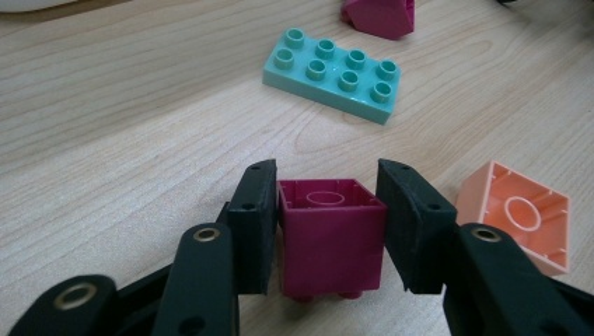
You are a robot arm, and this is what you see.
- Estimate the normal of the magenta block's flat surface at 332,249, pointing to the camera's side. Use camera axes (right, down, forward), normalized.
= (0.16, 0.18, -0.97)
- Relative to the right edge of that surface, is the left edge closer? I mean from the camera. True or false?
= True.
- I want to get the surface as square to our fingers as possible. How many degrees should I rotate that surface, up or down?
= Turn it 7° down.
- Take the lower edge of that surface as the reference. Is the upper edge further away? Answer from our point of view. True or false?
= False.
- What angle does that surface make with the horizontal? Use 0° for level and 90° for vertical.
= 39°.
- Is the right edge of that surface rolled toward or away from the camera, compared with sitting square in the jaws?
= Away from the camera.
